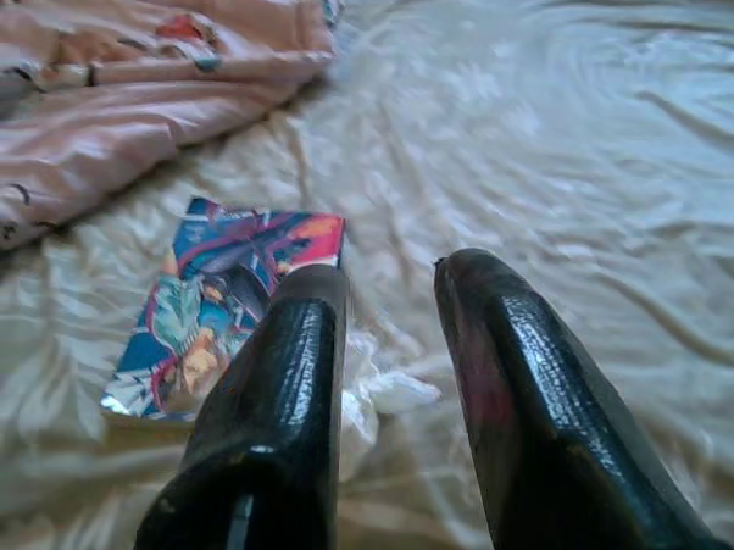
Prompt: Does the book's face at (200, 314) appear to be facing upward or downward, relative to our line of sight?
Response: up

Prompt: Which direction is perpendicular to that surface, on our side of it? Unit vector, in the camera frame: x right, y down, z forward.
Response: x=0.04, y=-0.61, z=-0.79

